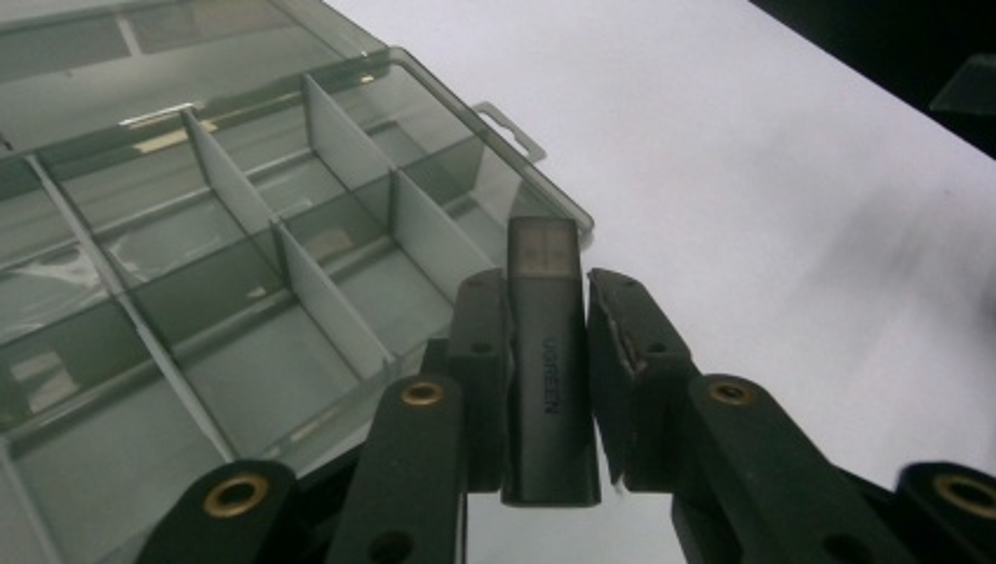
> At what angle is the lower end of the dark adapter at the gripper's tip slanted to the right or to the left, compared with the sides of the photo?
Right by 2 degrees.
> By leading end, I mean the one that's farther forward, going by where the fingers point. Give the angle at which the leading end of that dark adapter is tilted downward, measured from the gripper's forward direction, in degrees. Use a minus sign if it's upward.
-34
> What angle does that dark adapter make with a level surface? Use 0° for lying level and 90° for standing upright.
4 degrees.
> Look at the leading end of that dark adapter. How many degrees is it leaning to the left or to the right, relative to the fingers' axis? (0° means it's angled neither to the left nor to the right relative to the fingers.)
Right by 2 degrees.
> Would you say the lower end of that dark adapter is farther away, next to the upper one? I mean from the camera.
No.
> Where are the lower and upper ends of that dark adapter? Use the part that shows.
x=556, y=506 and x=545, y=216
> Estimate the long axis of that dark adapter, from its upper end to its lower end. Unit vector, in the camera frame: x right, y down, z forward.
x=-0.03, y=0.79, z=-0.62
